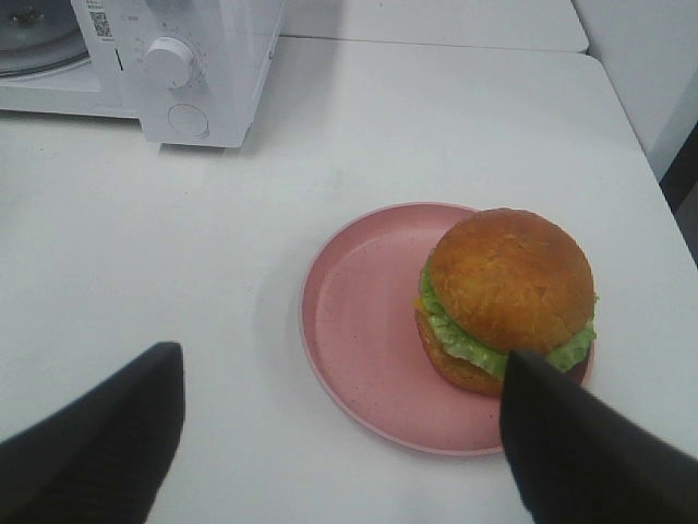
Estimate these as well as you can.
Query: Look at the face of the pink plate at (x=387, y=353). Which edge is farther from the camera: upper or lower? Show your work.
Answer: Normal (right, down, forward): [0.02, -0.62, -0.78]
Result: upper
